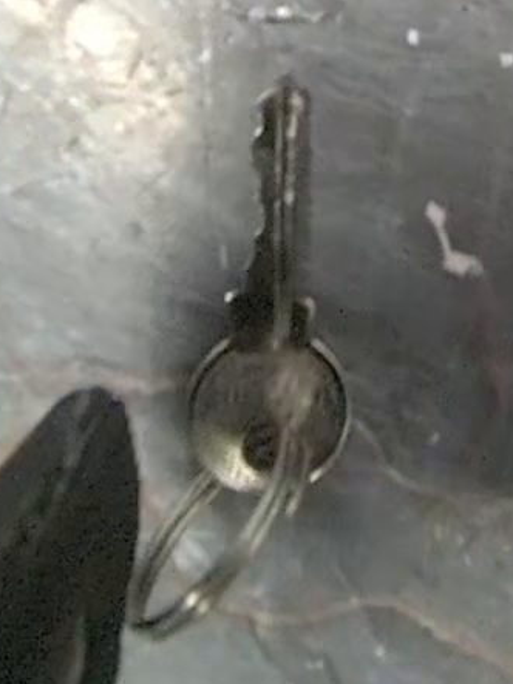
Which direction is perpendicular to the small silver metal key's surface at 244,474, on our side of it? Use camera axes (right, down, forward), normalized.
[-0.16, 0.50, -0.85]
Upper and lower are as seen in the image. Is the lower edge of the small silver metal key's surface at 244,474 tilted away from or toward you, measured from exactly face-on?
away from me
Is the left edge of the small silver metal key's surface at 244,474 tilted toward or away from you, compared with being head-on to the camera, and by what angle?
away from me by 12°
